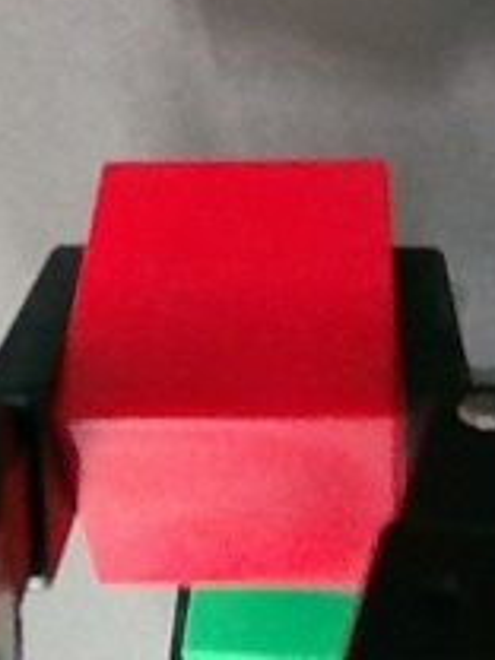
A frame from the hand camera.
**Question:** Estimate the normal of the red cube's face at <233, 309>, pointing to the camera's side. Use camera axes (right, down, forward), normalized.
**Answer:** x=-0.05, y=-0.54, z=-0.84

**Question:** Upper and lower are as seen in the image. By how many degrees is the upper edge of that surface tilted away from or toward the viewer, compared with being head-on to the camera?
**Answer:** Away by 34 degrees.

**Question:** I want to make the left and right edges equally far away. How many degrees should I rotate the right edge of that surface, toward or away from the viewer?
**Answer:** Turn it away from the viewer by 4 degrees.

